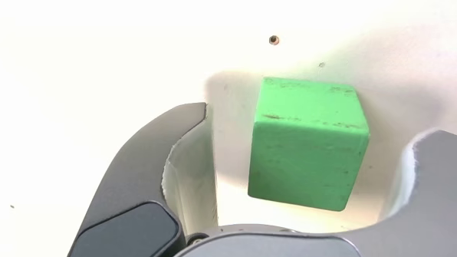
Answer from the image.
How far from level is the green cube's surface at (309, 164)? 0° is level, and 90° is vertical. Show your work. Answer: Normal (right, down, forward): [-0.17, 0.46, -0.87]
Up: [-0.20, 0.53, -0.83]
Result: 5 degrees
